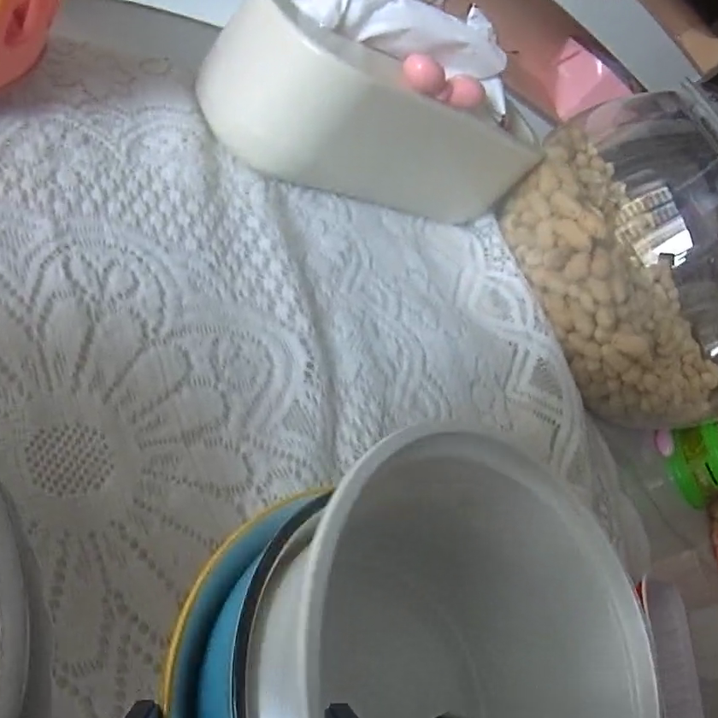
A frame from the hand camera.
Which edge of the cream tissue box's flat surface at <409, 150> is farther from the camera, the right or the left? Right
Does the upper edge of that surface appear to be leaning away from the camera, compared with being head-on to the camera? No
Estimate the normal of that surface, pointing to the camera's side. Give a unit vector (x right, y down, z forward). [0.31, 0.87, -0.38]
